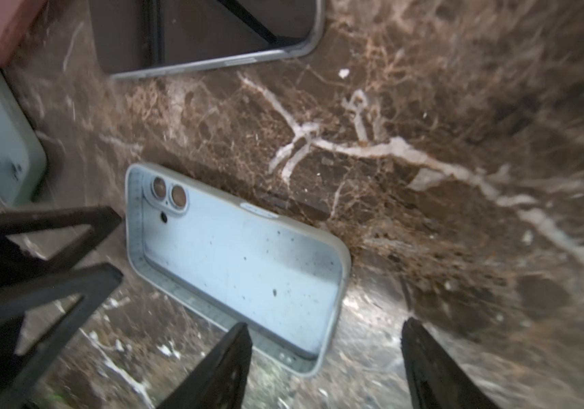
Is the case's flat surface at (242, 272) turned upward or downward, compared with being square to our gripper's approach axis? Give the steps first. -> Normal (right, down, forward): (-0.49, 0.18, -0.86)
Fingers: (0.13, -0.46, 0.88)
Result: up
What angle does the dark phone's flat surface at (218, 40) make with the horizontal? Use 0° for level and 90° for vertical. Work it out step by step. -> Normal (right, down, forward): (-0.48, 0.13, -0.87)
Up: (-0.49, 0.16, -0.86)
Result: 2°
